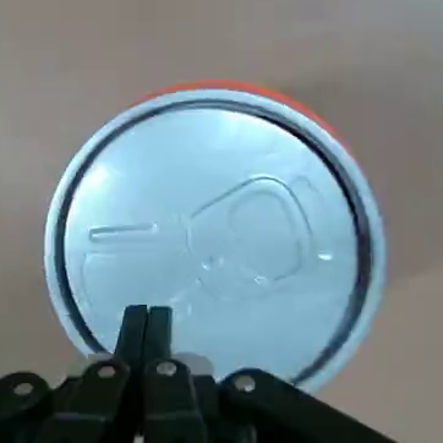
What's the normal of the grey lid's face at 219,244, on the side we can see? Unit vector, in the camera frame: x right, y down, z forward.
[-0.04, 0.20, -0.98]
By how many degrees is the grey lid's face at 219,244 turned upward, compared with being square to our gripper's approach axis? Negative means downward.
3
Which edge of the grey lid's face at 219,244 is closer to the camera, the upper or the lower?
the upper edge
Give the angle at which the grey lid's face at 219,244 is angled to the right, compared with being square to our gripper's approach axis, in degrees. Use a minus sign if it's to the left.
-7
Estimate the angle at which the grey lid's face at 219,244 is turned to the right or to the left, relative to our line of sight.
3° to the left
